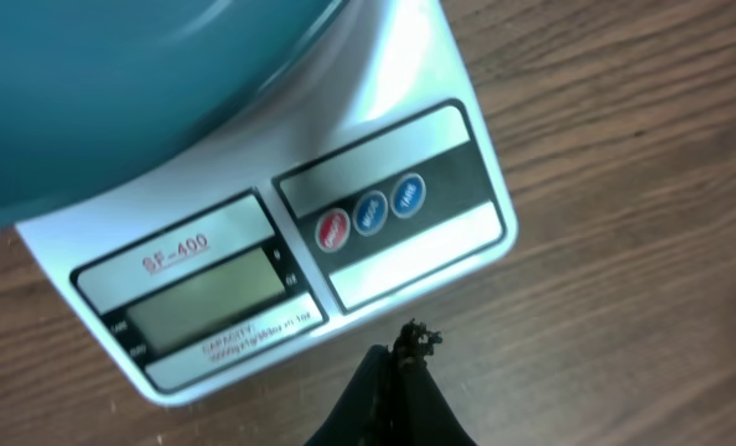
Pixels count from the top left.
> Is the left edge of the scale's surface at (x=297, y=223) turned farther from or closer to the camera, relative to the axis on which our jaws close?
Closer.
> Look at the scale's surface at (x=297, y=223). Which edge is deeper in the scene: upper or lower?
Lower.
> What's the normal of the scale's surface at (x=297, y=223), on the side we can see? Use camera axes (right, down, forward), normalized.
x=0.08, y=0.27, z=-0.96
